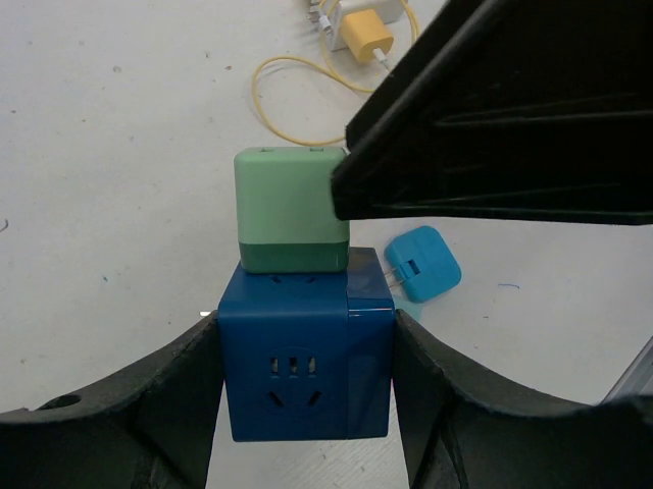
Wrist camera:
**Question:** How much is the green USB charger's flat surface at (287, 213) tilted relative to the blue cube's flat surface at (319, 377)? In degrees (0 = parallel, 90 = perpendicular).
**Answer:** 5 degrees.

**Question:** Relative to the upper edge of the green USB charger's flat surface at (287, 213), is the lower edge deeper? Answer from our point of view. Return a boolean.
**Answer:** True

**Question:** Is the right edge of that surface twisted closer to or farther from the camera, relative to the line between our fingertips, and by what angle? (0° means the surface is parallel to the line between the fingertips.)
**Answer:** 2 degrees farther.

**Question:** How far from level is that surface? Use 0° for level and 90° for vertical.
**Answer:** 42 degrees.

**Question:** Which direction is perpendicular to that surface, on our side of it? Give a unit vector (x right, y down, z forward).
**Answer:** (0.04, 0.33, -0.94)

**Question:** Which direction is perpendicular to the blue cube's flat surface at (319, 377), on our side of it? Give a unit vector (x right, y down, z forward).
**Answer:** (0.01, 0.25, -0.97)

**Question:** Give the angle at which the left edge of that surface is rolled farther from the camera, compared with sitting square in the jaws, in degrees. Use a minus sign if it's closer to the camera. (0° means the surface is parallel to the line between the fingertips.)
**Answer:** -1

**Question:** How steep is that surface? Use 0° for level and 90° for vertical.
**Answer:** 37 degrees.

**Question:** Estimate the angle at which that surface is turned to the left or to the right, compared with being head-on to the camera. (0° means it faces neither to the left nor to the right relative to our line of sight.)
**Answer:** 0 degrees.

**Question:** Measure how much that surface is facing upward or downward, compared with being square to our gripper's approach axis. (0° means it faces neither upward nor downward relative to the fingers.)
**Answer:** 33 degrees up.

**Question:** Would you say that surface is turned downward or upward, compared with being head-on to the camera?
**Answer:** Down.

